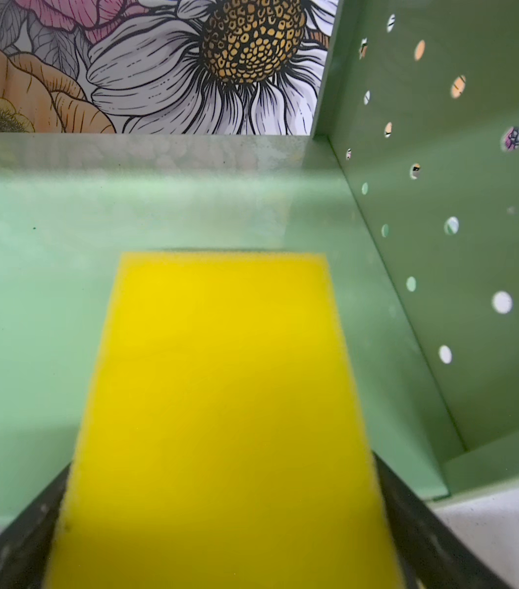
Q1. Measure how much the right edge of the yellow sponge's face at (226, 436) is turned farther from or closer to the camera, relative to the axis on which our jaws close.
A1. 2 degrees farther from the camera

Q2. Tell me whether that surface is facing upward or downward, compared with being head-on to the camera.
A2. Upward

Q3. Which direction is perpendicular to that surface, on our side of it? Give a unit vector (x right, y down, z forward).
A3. x=0.11, y=-0.61, z=-0.79

